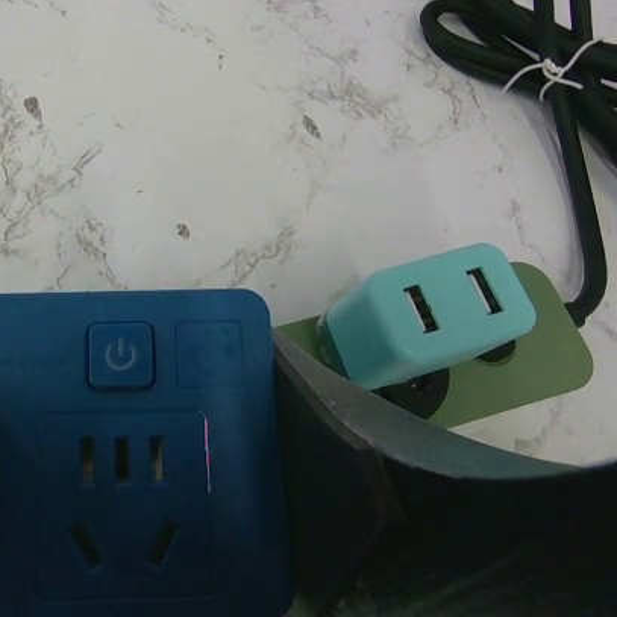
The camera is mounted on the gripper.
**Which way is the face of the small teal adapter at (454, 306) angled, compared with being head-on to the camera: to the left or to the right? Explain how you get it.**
Normal (right, down, forward): (0.23, -0.31, -0.92)
Result: right

